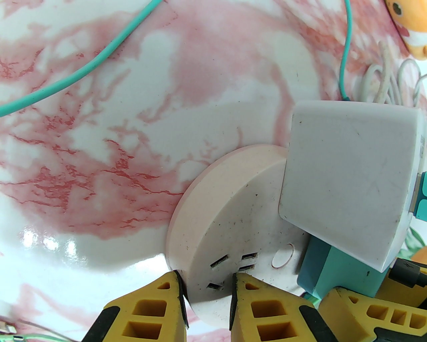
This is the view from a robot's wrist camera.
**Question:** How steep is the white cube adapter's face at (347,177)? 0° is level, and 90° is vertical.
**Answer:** 85 degrees

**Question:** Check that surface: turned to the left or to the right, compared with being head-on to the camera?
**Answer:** left

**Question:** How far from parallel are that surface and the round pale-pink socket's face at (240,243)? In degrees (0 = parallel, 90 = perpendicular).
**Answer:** 84 degrees

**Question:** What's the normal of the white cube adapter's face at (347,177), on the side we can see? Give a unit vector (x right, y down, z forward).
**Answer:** [-0.85, 0.05, -0.52]

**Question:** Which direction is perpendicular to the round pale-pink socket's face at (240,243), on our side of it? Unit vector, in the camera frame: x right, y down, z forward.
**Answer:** [0.43, 0.24, -0.87]

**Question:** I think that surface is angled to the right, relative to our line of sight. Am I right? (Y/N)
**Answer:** Y

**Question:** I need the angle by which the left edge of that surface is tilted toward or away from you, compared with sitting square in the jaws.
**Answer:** 21 degrees toward

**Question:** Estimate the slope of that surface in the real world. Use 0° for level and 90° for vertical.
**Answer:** 1 degree

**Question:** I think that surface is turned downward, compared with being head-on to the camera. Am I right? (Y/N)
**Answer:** Y

